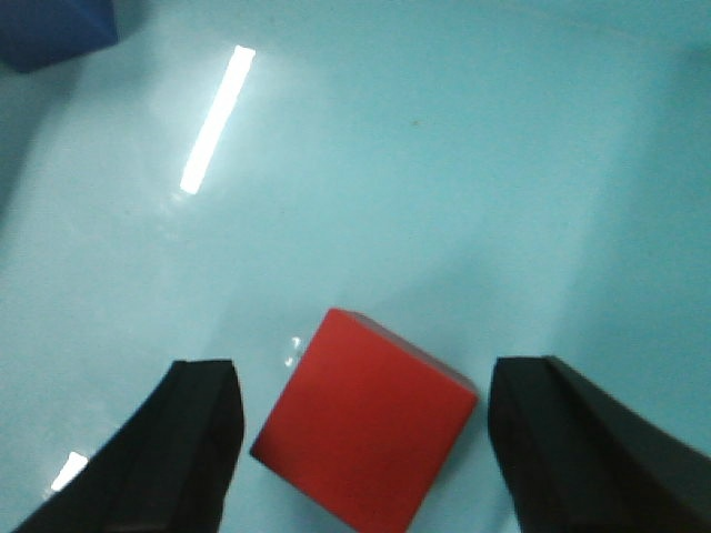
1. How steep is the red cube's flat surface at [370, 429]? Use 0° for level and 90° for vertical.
1 deg
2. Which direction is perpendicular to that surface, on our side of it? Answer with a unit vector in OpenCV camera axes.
[-0.15, -0.13, -0.98]
